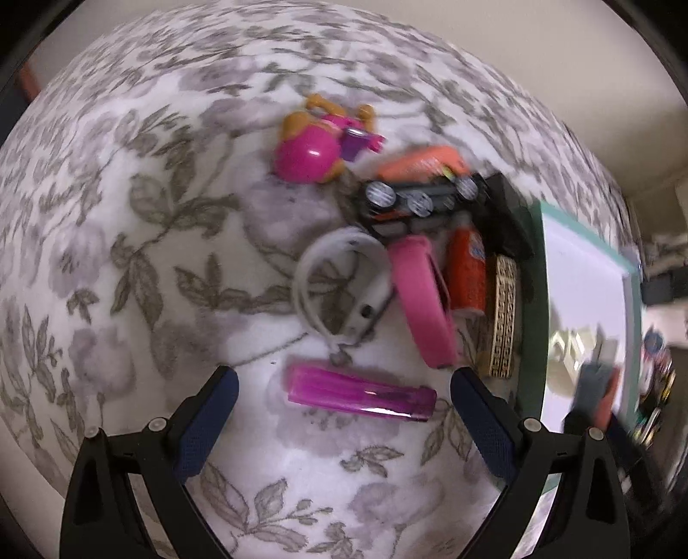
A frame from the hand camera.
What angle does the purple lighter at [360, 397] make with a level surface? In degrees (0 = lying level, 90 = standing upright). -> 1 deg
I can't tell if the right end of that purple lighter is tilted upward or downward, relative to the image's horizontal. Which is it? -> Down
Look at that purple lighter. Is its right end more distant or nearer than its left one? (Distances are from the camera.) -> More distant
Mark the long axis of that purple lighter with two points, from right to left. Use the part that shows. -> [434, 410] and [286, 378]
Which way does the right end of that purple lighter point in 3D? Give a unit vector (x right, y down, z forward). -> (0.94, 0.31, 0.12)
